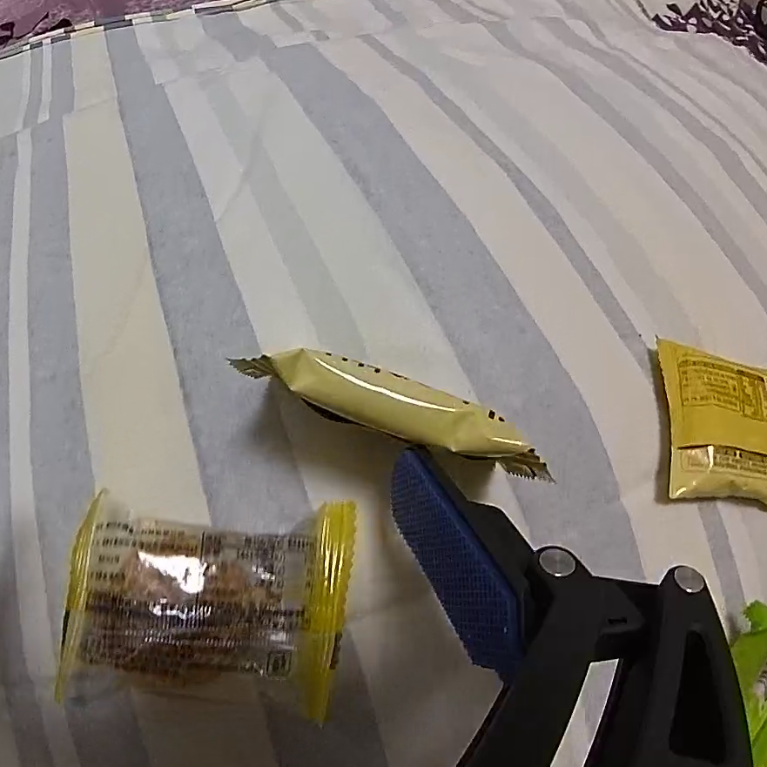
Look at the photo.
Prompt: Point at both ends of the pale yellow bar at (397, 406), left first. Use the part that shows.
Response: (235, 347) and (556, 463)

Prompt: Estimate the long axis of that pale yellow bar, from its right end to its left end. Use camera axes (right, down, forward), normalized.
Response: [-0.94, -0.33, 0.12]

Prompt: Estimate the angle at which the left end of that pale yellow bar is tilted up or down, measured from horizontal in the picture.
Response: 20 degrees up

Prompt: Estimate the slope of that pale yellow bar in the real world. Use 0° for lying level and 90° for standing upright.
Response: 5 degrees

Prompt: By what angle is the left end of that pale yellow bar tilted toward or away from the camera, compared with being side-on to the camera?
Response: 5 degrees away from the camera

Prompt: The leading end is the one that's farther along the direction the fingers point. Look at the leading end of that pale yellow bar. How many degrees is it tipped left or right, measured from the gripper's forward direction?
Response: 55 degrees left

